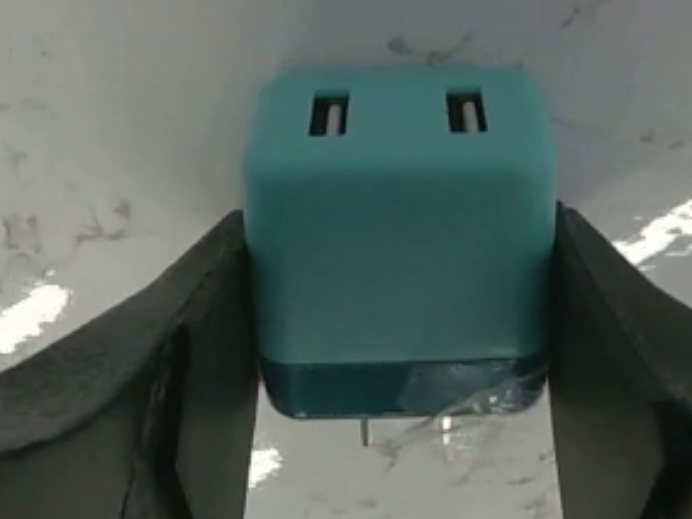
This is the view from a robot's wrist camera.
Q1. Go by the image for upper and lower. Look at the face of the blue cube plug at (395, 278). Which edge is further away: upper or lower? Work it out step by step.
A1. Normal (right, down, forward): x=-0.02, y=0.50, z=-0.87
Result: lower

